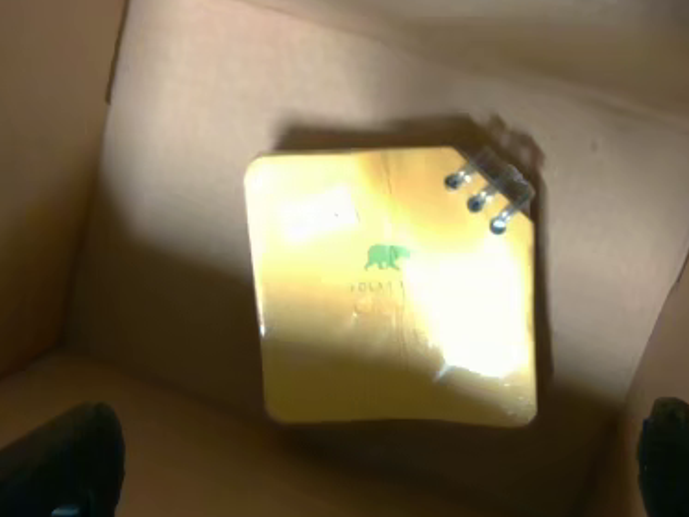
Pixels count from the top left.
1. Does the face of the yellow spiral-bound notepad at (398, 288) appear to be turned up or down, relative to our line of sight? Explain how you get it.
Normal (right, down, forward): x=-0.22, y=0.19, z=-0.96
Result: Down.
